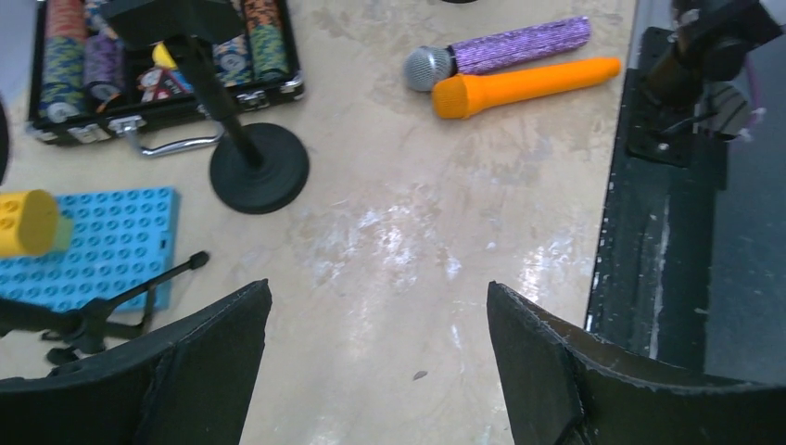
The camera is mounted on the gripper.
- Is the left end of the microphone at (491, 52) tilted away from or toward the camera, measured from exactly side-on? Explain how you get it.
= Ends: left (404, 74); right (590, 28)
Axis, right to left (right, down, forward): x=-0.93, y=0.31, z=-0.19
Result: Toward.
